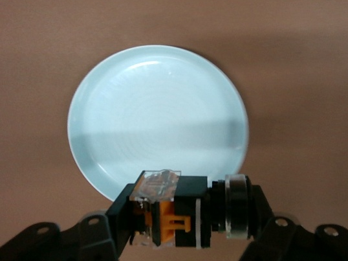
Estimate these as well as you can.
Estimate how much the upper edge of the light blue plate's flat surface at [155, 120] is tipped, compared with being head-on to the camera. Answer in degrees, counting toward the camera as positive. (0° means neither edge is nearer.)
18

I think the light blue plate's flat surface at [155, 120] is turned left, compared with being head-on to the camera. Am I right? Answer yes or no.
yes

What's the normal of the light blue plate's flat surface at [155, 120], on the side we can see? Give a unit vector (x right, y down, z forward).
x=-0.08, y=0.33, z=-0.94

